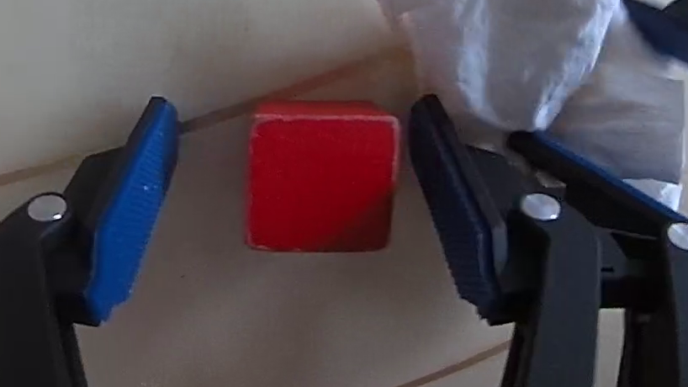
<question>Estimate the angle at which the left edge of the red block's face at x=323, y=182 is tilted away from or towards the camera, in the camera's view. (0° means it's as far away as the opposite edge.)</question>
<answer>2 degrees towards</answer>
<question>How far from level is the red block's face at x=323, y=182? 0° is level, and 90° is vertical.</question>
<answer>3 degrees</answer>
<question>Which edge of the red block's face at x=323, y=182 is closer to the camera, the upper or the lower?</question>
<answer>upper</answer>
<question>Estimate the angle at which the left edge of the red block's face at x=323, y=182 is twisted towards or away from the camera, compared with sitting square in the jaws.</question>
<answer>2 degrees away</answer>
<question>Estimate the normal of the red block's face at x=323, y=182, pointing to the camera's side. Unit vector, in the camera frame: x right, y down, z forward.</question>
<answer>[0.07, 0.26, -0.96]</answer>
